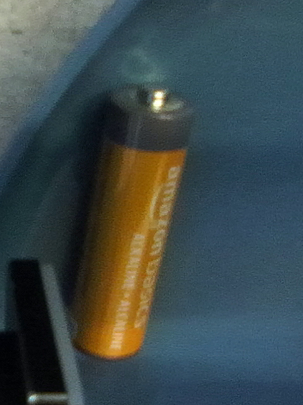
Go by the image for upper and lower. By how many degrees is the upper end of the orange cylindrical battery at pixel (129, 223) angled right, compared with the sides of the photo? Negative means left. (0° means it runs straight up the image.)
10

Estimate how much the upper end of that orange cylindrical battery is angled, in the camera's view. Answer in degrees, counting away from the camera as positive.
-26

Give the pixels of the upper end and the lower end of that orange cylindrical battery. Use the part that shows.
(154, 86) and (105, 358)

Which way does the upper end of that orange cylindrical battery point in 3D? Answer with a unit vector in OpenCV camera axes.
x=0.16, y=-0.90, z=-0.40

